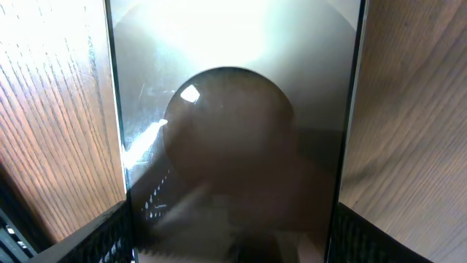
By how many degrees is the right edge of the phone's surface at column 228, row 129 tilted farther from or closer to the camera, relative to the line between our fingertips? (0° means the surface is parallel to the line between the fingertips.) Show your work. Normal (right, down, forward): x=-0.04, y=0.31, z=-0.95
Line between the fingertips: x=1.00, y=0.01, z=-0.01
Result: closer by 2 degrees
